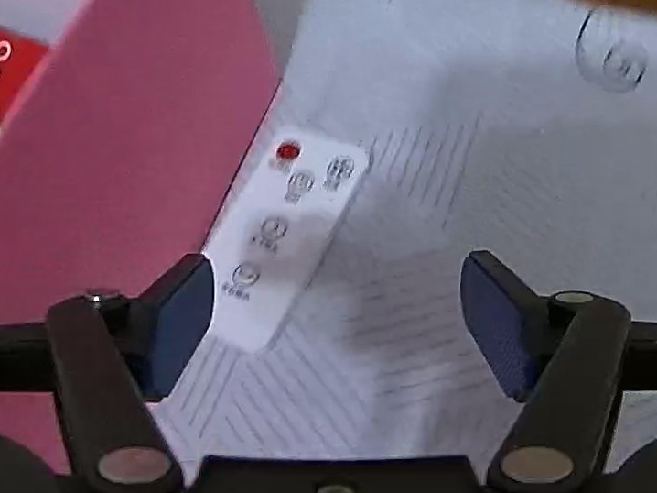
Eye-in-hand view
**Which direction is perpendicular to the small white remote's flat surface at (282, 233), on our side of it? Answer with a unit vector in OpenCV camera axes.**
x=-0.19, y=-0.40, z=-0.90

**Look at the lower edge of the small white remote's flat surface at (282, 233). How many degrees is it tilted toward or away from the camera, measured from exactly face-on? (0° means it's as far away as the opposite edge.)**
26 degrees toward

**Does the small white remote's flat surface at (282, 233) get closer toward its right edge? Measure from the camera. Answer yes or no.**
yes

